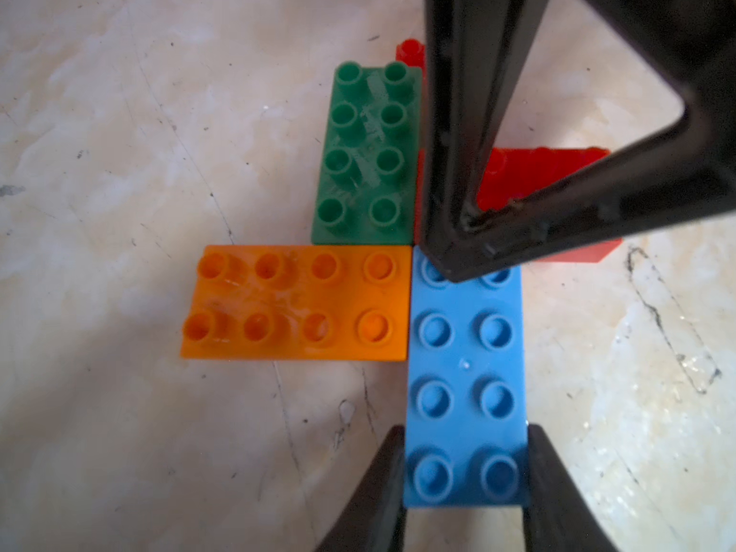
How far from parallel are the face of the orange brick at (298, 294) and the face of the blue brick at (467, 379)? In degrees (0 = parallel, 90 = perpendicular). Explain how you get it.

Normal (right, down, forward): (-0.29, -0.22, -0.93)
Other normal: (-0.26, -0.27, -0.93)
Result: 4°

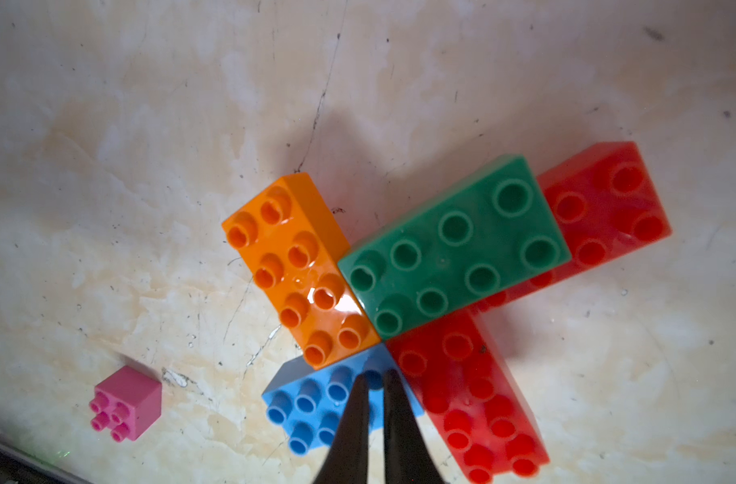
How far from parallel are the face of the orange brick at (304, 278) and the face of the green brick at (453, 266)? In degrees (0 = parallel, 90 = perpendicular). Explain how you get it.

Normal (right, down, forward): (-0.20, 0.27, -0.94)
Other normal: (-0.23, 0.25, -0.94)
Result: 2°

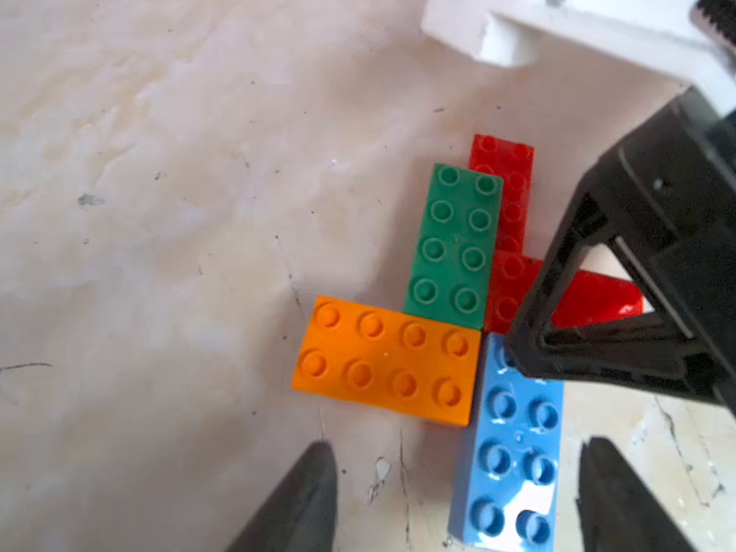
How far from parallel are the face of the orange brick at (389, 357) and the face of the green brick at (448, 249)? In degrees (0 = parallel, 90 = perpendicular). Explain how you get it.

Normal (right, down, forward): (-0.13, -0.31, -0.94)
Other normal: (-0.14, -0.31, -0.94)
Result: 1°

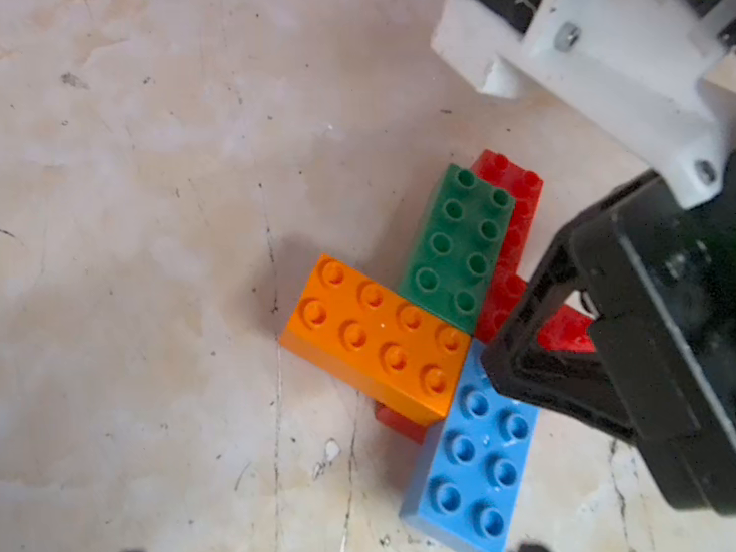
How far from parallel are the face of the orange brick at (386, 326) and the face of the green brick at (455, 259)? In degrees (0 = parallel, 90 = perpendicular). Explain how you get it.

Normal (right, down, forward): (0.26, -0.36, -0.90)
Other normal: (0.22, -0.40, -0.89)
Result: 4°

